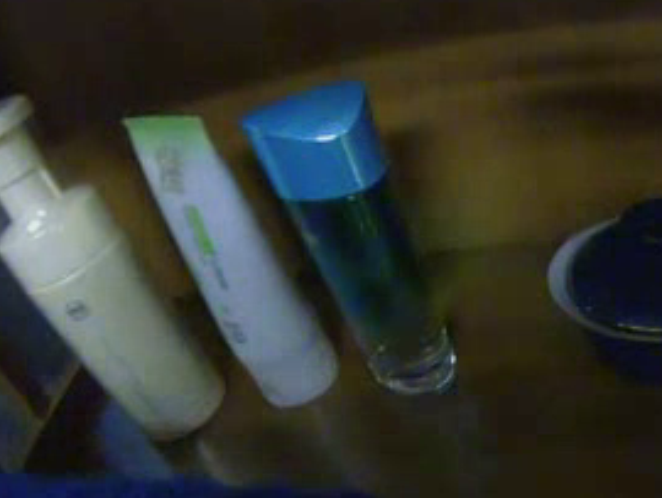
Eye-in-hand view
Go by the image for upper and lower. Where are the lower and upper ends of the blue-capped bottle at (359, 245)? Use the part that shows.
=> (426, 400) and (299, 92)
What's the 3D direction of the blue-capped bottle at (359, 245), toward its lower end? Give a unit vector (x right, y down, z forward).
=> (0.32, 0.77, 0.54)
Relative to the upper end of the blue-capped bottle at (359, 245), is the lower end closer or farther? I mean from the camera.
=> farther
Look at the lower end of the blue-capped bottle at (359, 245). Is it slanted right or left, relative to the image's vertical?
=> right
